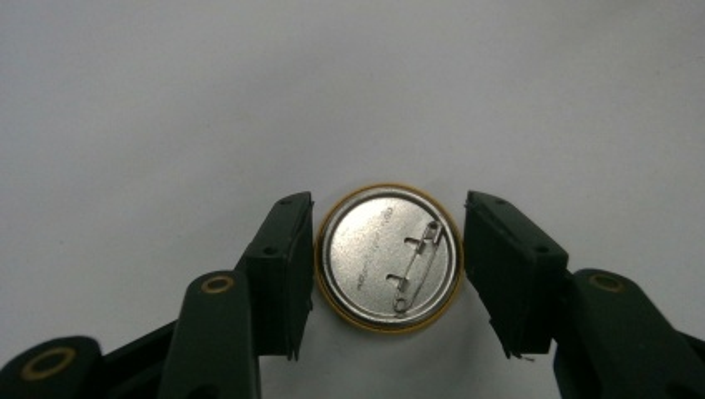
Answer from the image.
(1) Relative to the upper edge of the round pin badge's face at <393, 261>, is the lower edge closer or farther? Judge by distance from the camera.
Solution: Closer.
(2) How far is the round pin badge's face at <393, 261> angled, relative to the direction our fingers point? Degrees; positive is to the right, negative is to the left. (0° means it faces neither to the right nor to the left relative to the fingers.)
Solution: 1
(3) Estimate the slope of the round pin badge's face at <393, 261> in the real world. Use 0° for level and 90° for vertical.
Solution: 2°.
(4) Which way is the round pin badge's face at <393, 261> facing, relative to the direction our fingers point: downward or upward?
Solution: Up.
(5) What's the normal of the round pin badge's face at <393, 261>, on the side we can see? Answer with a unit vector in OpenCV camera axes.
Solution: [0.02, -0.33, -0.94]
